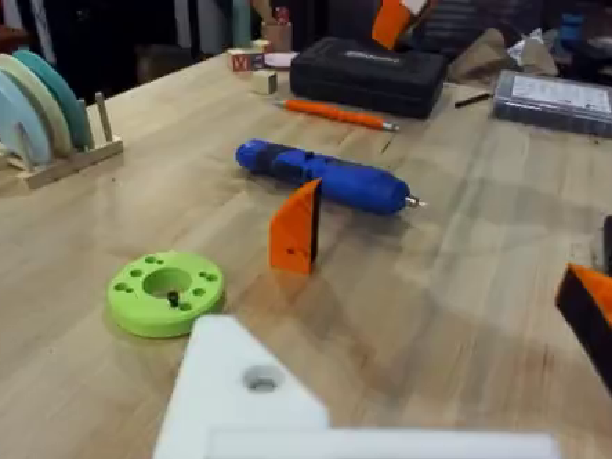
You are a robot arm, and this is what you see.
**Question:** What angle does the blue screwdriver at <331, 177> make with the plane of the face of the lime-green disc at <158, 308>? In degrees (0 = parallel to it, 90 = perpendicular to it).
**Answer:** 1°

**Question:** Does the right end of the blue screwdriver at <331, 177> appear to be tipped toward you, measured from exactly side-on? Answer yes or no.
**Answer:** yes

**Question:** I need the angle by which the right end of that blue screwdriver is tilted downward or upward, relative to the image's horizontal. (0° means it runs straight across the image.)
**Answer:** down by 17°

